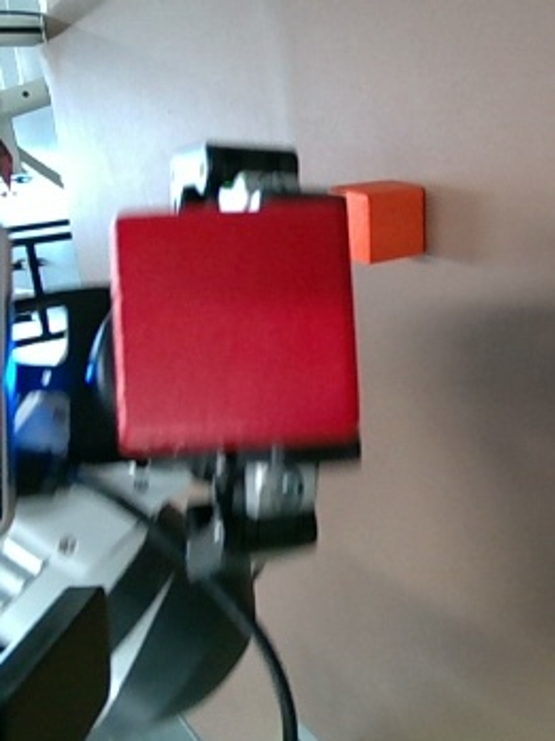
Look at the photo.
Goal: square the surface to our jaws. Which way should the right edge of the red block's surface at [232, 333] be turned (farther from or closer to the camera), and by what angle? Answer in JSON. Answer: {"turn": "closer", "degrees": 7}
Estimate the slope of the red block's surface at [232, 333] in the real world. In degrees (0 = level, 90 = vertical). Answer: 64°
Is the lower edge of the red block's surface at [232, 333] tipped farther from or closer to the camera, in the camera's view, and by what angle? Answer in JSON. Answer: {"direction": "closer", "degrees": 6}
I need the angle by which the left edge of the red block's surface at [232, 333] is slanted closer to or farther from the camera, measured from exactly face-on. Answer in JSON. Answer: {"direction": "farther", "degrees": 5}
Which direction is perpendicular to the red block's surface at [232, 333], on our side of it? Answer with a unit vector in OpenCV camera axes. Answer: (-0.03, -0.06, -1.00)
